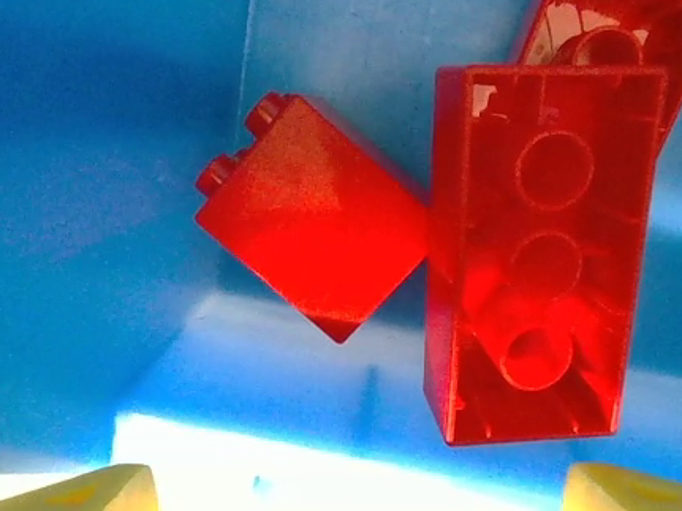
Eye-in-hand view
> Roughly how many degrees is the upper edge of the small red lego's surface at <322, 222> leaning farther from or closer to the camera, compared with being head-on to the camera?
9° closer.
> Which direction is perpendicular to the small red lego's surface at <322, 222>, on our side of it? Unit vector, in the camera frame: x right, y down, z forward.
[-0.03, 0.21, -0.98]
